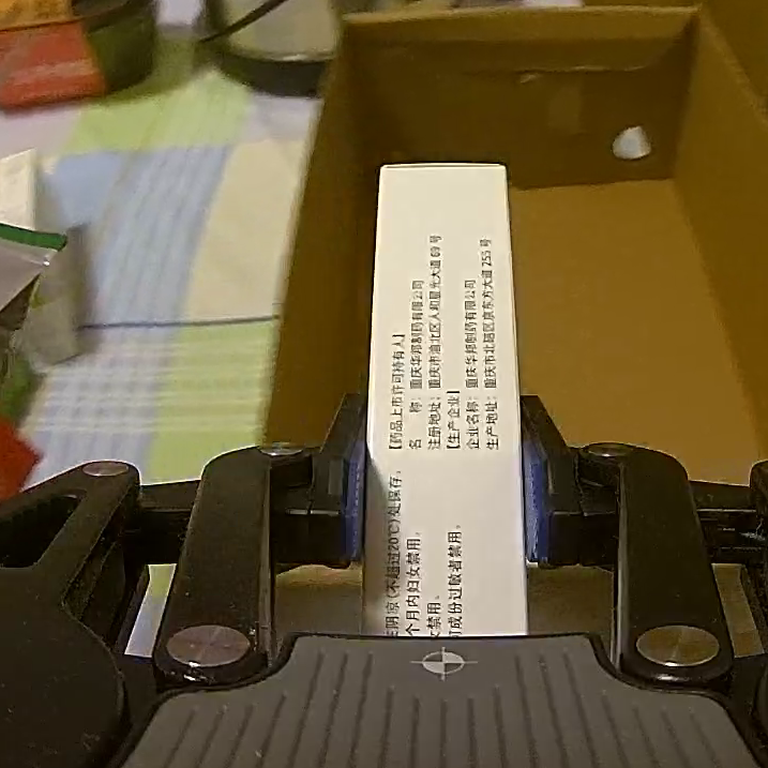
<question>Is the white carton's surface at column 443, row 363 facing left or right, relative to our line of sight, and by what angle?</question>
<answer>Left by 1°</answer>
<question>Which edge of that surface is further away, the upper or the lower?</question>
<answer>Upper</answer>
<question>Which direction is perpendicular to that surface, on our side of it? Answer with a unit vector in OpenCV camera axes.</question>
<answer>[-0.09, -0.40, -0.91]</answer>
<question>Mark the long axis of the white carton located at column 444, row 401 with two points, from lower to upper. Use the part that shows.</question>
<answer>column 453, row 637 and column 436, row 164</answer>
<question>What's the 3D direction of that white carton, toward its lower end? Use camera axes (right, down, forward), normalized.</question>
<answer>[0.00, 0.92, -0.39]</answer>
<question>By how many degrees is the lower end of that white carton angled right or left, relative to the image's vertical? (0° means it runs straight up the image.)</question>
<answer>Right by 2°</answer>
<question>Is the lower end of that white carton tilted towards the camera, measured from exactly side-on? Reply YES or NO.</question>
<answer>YES</answer>
